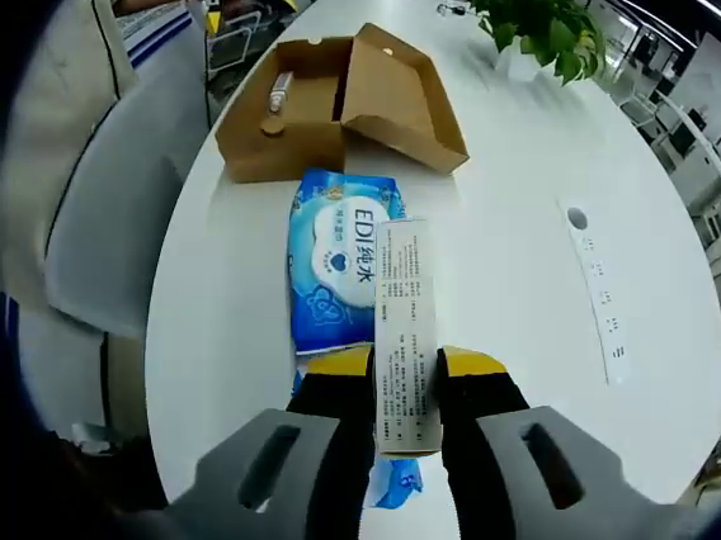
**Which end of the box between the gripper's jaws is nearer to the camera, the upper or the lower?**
lower

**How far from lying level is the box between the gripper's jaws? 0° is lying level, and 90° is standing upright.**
1°

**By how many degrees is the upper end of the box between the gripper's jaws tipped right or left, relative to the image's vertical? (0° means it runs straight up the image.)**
left by 1°

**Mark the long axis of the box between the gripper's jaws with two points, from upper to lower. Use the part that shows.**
(402,219) and (408,457)

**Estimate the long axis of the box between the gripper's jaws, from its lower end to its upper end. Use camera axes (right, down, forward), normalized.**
x=0.05, y=-0.92, z=0.38

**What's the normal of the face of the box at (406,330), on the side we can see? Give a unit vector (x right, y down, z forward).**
x=-0.22, y=-0.38, z=-0.90

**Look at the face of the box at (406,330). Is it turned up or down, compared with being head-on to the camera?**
up

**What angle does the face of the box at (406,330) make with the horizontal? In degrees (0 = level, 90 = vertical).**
11°

